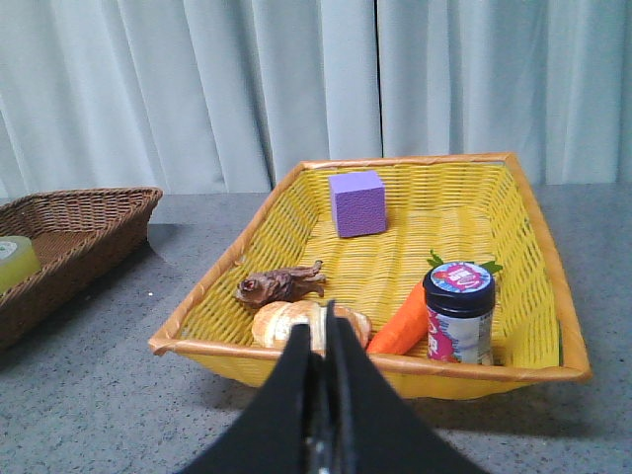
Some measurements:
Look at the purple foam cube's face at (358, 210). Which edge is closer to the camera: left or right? left
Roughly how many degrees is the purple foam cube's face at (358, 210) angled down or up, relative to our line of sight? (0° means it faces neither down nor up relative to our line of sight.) 26° down
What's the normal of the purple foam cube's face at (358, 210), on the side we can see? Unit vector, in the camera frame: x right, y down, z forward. [0.12, 0.47, -0.87]
